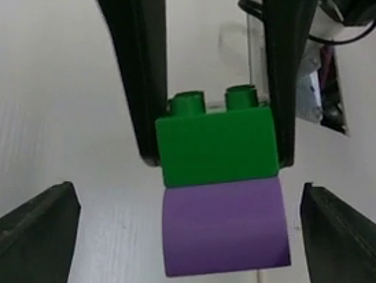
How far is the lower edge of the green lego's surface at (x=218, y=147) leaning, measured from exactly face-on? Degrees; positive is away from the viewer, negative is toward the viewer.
10

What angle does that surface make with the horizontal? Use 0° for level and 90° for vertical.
50 deg

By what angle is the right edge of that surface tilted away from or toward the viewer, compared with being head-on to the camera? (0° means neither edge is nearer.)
1 deg toward

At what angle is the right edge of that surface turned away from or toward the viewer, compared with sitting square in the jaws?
2 deg toward

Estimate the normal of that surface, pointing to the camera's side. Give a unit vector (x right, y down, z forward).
x=-0.08, y=0.17, z=-0.98

